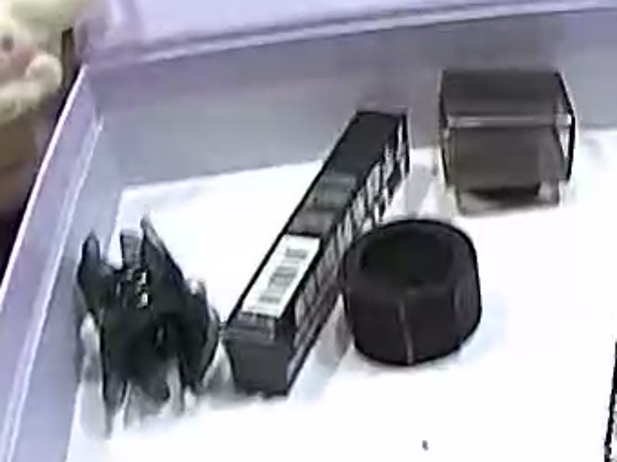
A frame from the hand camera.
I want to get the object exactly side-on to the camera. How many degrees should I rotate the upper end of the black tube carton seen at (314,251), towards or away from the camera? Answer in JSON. {"turn": "towards", "degrees": 42}
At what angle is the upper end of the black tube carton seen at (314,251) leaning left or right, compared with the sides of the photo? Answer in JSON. {"direction": "right", "degrees": 29}
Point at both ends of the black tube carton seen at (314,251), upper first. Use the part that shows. (394,112) and (240,392)
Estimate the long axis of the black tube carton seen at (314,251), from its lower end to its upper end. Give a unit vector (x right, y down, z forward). (0.37, -0.64, 0.67)
